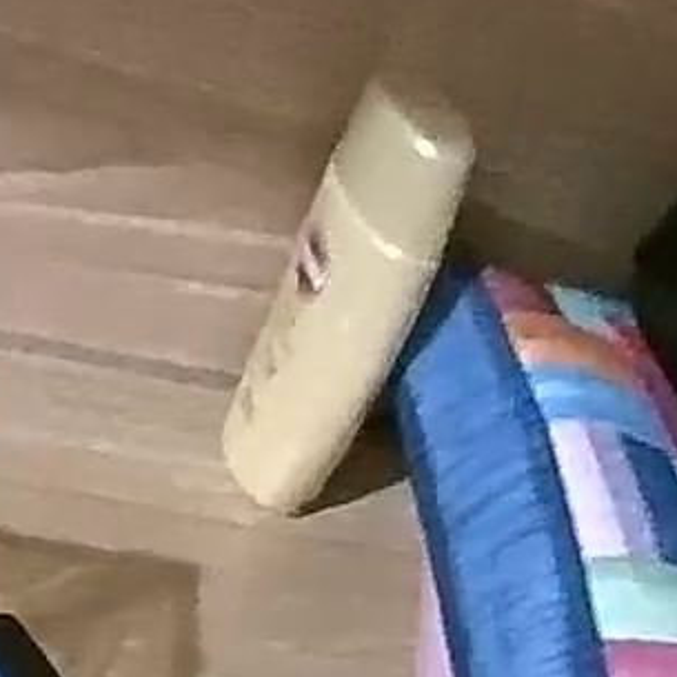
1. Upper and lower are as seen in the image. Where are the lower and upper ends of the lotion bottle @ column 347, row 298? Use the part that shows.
column 249, row 496 and column 431, row 93
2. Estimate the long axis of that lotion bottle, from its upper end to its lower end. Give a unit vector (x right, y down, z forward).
x=-0.39, y=0.76, z=0.51
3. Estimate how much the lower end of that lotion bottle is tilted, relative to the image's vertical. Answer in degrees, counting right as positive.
-24
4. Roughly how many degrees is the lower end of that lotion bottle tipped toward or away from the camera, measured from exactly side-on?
away from the camera by 30 deg
